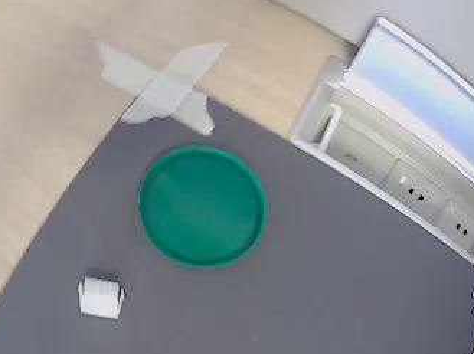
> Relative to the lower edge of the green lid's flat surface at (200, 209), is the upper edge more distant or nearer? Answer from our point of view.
More distant.
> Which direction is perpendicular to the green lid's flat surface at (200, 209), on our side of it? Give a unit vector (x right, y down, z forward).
(0.19, -0.38, -0.91)
